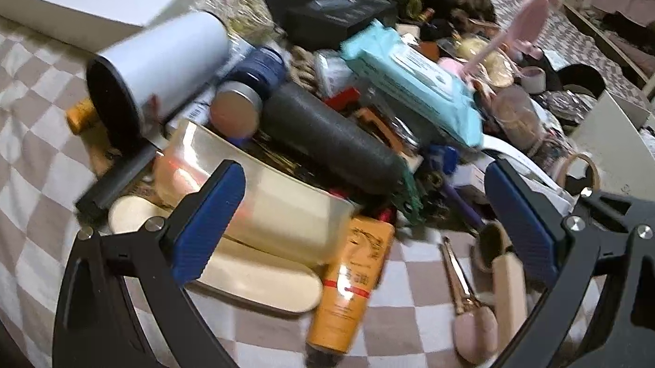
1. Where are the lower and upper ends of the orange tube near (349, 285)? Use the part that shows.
(318, 349) and (377, 219)
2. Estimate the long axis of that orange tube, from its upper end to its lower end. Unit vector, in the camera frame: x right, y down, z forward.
x=-0.42, y=0.68, z=-0.61
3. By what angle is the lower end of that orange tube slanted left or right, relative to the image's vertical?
24 degrees left
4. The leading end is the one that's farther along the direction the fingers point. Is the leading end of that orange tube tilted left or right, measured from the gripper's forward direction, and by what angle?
20 degrees right
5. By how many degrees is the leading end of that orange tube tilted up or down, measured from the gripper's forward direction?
11 degrees up
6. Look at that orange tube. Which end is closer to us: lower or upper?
the lower end
